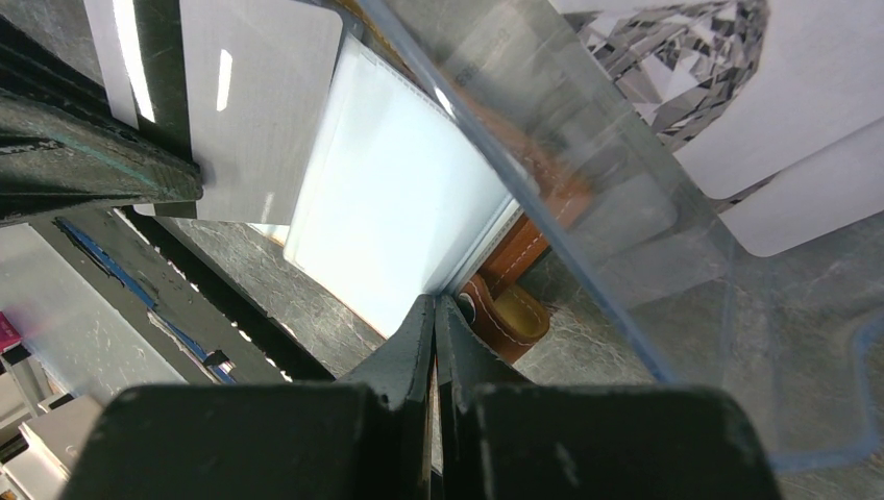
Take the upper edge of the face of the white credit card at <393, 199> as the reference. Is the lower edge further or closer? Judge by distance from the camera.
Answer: Further
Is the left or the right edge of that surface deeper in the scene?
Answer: Left
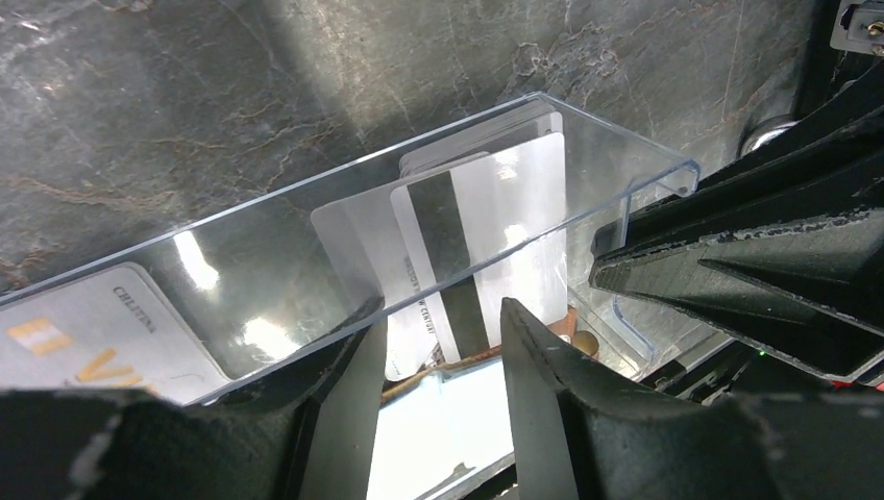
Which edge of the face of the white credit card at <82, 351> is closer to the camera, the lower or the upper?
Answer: Upper
